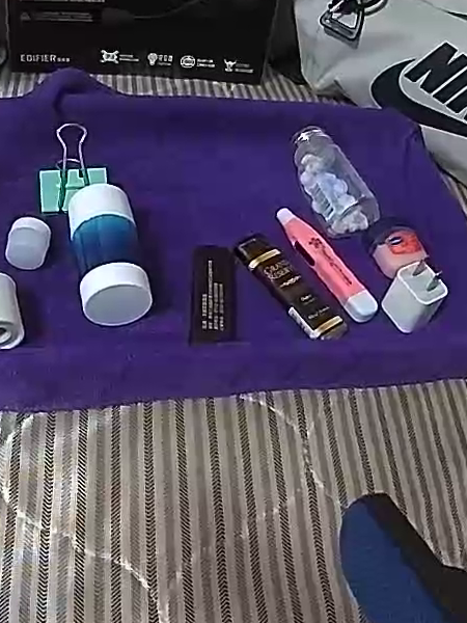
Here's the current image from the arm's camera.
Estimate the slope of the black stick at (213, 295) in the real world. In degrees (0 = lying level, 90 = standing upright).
0 deg
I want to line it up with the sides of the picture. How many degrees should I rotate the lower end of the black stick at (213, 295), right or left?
turn it 2 deg right
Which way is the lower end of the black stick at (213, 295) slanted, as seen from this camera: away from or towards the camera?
towards
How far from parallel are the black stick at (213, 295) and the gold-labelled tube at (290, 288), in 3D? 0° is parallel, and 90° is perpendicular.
38 deg
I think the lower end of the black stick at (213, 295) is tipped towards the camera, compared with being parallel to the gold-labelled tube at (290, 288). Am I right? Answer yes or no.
yes
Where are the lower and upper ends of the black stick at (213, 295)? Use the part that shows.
(212, 345) and (214, 246)
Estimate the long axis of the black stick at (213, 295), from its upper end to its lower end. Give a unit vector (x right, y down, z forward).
[-0.01, 0.78, -0.62]
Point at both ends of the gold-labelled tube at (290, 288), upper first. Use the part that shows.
(244, 237) and (336, 340)
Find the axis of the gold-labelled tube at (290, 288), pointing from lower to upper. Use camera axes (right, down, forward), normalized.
[-0.59, -0.71, 0.39]
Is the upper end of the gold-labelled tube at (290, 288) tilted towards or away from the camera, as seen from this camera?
away
